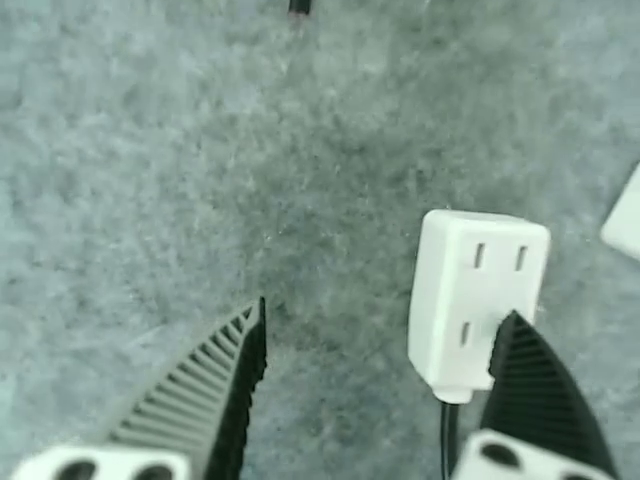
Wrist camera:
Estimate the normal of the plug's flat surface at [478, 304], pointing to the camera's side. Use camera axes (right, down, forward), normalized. (0.13, 0.15, -0.98)
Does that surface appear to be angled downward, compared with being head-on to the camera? yes
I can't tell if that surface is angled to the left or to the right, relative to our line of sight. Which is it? to the right
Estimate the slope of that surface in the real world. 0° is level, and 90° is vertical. 3°
